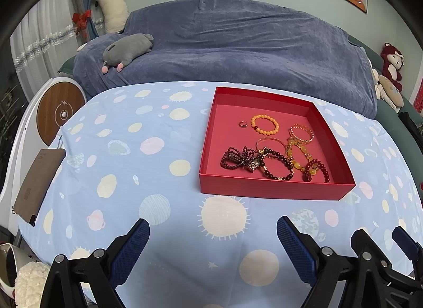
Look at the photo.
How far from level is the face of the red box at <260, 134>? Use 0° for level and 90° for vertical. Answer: 1°
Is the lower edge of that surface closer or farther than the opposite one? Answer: Closer
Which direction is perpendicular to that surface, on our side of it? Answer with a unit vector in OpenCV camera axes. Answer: [-0.01, -0.67, -0.74]
